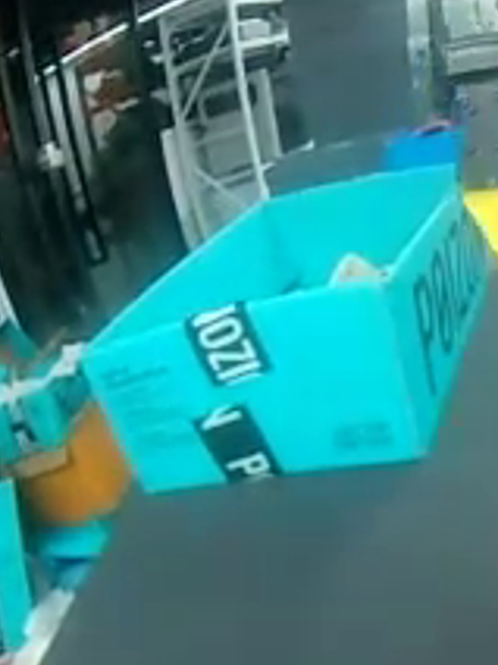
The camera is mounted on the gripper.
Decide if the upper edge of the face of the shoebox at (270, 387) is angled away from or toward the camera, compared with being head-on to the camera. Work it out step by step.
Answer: Normal (right, down, forward): [-0.37, 0.46, -0.81]
Result: toward the camera
